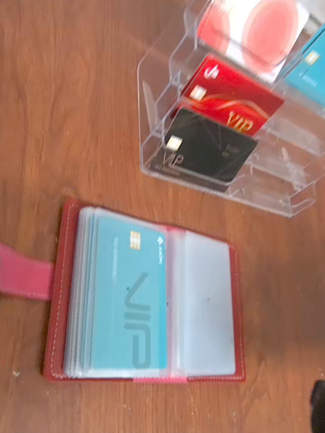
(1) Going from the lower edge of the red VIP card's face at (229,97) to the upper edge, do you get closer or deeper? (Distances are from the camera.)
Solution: Closer.
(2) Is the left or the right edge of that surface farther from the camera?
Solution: Right.
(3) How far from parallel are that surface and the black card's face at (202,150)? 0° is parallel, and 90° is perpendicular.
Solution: 16°.
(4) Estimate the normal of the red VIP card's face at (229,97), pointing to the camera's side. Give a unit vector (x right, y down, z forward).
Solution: x=0.20, y=0.81, z=-0.56
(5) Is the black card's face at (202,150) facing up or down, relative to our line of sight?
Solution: Down.
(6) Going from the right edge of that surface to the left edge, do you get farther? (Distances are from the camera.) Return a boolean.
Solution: False
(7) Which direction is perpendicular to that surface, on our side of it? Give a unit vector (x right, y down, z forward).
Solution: x=0.35, y=0.63, z=-0.69
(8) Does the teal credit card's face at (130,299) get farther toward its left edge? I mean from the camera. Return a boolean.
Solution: False
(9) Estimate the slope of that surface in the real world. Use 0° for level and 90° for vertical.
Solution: 3°.
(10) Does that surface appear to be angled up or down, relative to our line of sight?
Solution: Up.
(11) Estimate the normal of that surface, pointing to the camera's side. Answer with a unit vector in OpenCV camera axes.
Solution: x=0.62, y=-0.31, z=-0.72
